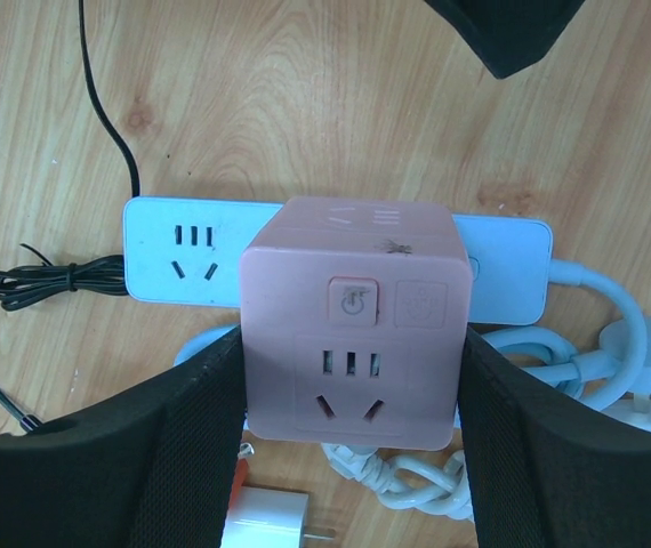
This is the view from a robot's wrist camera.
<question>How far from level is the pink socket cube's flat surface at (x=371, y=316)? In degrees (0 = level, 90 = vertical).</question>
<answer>2°</answer>
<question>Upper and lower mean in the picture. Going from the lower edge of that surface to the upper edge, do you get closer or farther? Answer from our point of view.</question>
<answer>closer</answer>
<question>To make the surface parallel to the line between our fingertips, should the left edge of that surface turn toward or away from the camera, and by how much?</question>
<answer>turn it toward the camera by 3°</answer>
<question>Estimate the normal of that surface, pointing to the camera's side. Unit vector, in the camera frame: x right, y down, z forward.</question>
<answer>x=-0.14, y=0.19, z=-0.97</answer>
